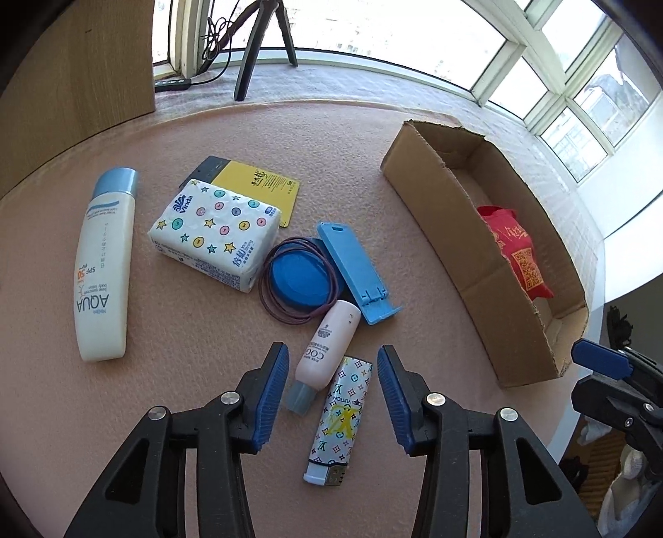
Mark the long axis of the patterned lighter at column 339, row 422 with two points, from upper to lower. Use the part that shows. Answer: column 356, row 357 and column 320, row 486
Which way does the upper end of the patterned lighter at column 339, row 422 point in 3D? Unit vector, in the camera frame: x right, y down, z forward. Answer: x=0.26, y=-0.81, z=0.53
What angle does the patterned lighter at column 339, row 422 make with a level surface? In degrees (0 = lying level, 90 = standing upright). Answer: 1 deg
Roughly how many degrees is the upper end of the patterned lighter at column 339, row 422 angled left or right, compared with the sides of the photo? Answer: 15 deg right
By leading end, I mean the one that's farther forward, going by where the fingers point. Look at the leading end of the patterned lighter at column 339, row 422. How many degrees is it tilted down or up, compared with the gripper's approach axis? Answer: 45 deg up
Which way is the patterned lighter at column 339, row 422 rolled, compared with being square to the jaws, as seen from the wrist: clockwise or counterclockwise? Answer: Clockwise
